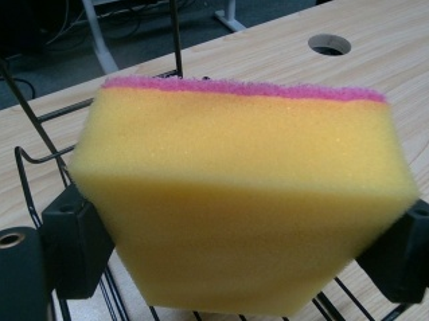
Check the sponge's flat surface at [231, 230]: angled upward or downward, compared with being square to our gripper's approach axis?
downward

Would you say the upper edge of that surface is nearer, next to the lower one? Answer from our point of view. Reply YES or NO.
YES

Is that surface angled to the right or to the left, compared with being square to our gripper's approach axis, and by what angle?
7° to the left

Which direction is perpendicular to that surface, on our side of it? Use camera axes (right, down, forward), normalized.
x=-0.06, y=0.77, z=-0.64

